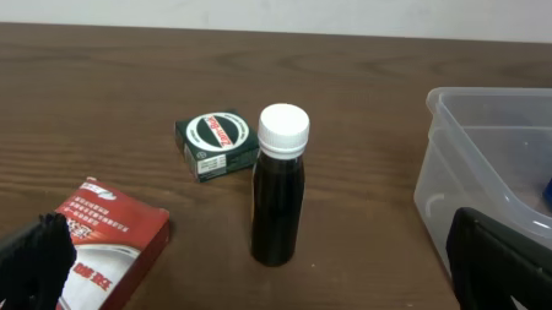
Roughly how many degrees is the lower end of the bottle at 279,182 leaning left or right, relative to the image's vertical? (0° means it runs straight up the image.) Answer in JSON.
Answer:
{"direction": "left", "degrees": 6}
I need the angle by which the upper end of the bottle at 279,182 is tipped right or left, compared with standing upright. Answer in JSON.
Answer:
{"direction": "none", "degrees": 0}
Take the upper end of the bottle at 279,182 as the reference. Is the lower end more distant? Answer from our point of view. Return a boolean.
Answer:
true
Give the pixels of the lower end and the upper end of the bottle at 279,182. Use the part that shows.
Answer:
270,265 and 287,104
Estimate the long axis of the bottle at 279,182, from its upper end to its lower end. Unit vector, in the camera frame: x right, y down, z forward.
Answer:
[-0.09, 0.83, 0.54]
